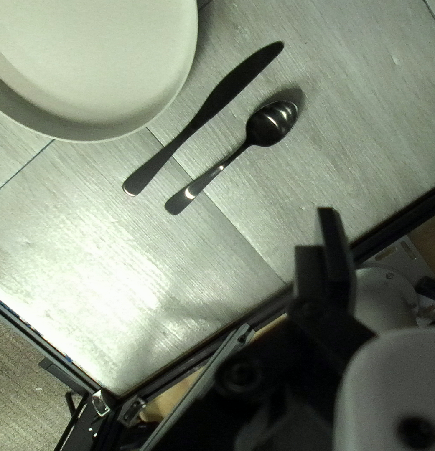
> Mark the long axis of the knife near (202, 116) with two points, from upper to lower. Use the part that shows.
(279, 38) and (126, 193)
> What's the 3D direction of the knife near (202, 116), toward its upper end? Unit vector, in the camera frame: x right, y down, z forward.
x=0.69, y=-0.63, z=-0.37
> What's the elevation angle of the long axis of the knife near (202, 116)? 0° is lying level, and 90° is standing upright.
0 degrees
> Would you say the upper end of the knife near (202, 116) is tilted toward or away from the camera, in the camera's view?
toward
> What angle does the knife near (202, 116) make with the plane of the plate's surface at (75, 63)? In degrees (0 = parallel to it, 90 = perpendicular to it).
1 degree
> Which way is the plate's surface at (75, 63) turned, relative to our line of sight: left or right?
left
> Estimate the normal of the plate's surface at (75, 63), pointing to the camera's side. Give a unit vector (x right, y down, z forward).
x=-0.12, y=0.39, z=-0.91
